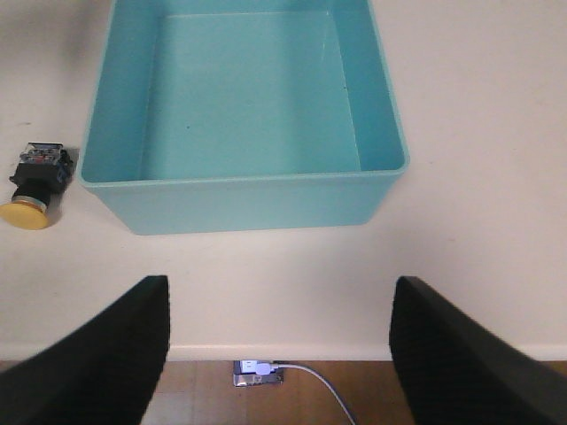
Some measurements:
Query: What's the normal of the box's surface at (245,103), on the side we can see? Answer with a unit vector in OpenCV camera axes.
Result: (0.01, -0.46, -0.89)
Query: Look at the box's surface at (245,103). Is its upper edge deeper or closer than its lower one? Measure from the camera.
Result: Deeper
